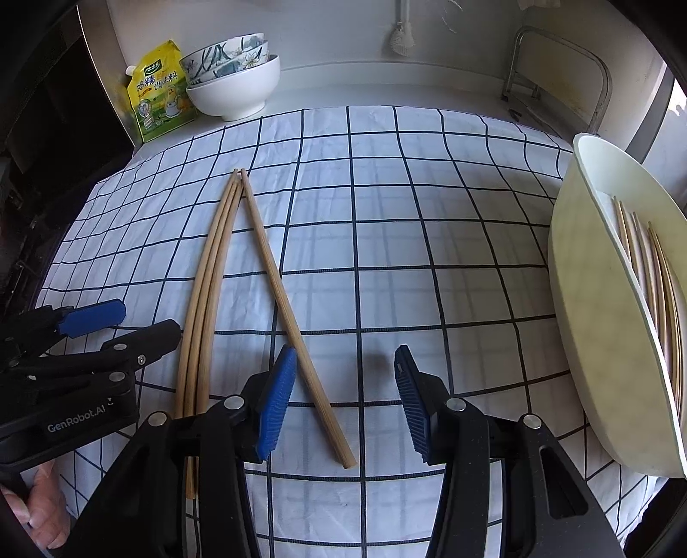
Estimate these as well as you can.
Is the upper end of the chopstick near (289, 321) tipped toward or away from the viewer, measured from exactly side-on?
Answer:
away
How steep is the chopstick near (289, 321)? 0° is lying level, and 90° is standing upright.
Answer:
1°
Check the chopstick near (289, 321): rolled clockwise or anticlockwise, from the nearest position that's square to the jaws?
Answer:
anticlockwise
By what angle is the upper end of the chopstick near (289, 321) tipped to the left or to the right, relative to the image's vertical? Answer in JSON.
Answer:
{"direction": "left", "degrees": 20}
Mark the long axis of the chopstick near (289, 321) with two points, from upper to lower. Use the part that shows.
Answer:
(242, 169) and (350, 467)
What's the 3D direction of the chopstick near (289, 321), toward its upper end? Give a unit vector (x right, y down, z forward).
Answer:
x=-0.40, y=-0.79, z=0.48
